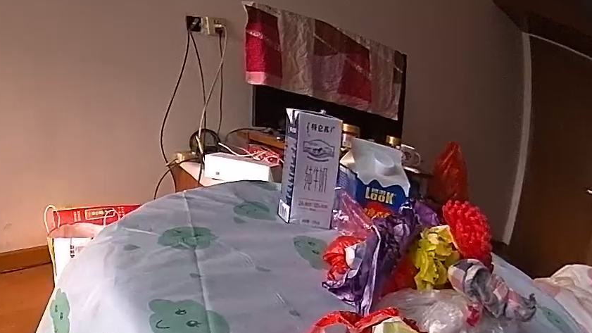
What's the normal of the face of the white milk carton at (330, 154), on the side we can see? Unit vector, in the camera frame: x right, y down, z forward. x=0.35, y=0.21, z=-0.91
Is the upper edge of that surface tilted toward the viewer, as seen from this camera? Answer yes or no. Yes
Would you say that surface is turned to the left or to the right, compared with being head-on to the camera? To the right
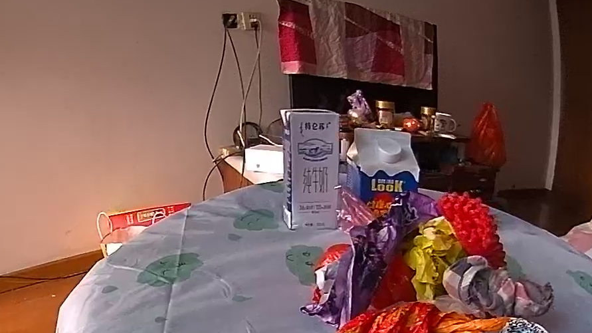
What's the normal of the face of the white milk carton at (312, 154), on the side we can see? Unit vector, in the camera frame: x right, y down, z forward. x=0.25, y=0.21, z=-0.94
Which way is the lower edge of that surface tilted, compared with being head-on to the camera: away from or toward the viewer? Away from the viewer
